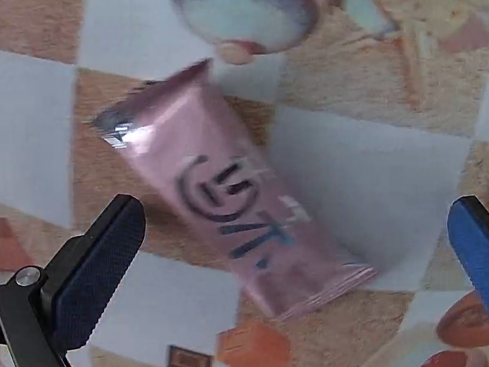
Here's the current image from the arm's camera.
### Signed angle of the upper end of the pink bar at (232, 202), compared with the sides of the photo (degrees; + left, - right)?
40

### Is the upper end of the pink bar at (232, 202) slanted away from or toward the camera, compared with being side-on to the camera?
toward the camera

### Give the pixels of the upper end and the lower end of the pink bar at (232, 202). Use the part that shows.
(140, 79) and (335, 314)

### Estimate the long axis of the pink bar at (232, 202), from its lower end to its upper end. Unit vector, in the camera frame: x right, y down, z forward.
x=-0.58, y=-0.74, z=-0.34

